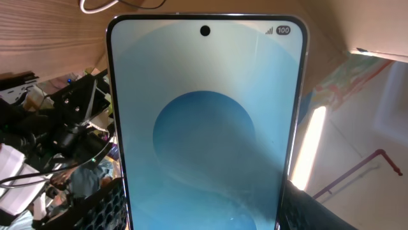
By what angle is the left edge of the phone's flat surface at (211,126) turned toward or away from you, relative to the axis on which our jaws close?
2 deg away
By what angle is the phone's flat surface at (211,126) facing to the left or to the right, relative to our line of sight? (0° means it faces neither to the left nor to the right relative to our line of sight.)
0 deg
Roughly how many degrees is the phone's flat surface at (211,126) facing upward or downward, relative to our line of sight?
20 deg down
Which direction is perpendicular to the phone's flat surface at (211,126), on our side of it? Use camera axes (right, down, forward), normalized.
x=-0.03, y=0.30, z=-0.95
